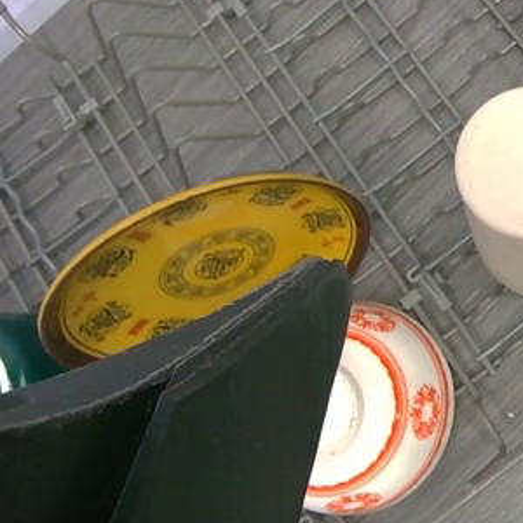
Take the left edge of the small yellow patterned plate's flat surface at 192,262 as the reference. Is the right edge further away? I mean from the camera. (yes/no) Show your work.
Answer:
Normal (right, down, forward): [0.36, 0.77, -0.52]
Result: Yes
